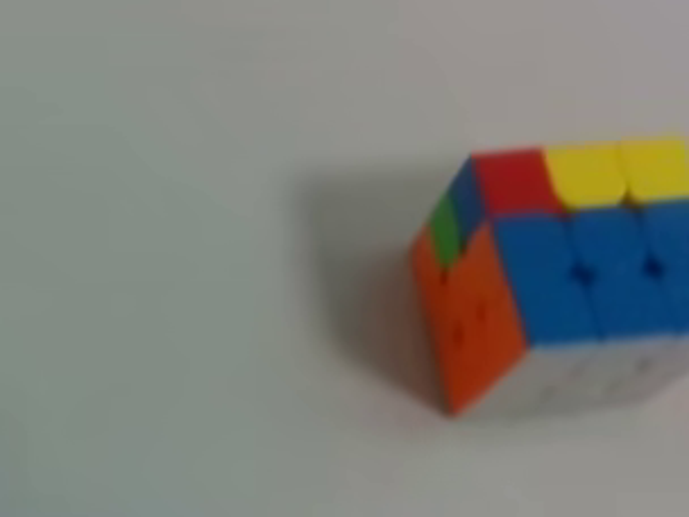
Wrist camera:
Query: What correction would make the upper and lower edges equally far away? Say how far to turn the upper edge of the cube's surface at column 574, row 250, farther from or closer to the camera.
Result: turn it 27 degrees closer to the camera
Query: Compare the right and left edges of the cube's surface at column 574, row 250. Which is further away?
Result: right
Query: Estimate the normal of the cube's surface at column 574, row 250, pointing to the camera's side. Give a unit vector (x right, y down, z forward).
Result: (0.23, -0.43, -0.87)
